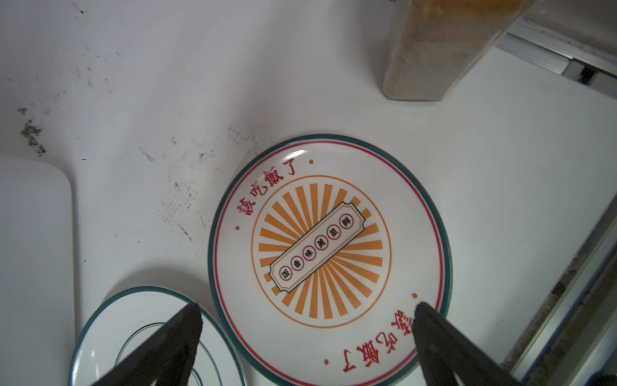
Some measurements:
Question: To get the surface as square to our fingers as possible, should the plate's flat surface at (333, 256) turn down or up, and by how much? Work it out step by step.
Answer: Normal (right, down, forward): [-0.20, -0.03, -0.98]
Fingers: [-0.02, -0.46, 0.89]
Result: turn it down by 29 degrees

